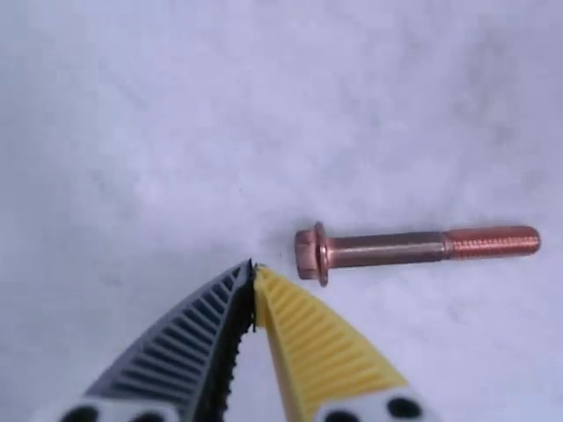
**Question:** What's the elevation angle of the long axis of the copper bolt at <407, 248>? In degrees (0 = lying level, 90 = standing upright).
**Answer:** 3°.

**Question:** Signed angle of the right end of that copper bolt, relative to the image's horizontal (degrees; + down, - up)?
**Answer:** -5

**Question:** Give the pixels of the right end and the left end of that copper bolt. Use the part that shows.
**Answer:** <540, 238> and <295, 257>

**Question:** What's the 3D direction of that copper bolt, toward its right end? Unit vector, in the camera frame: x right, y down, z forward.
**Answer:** x=0.99, y=-0.09, z=-0.05

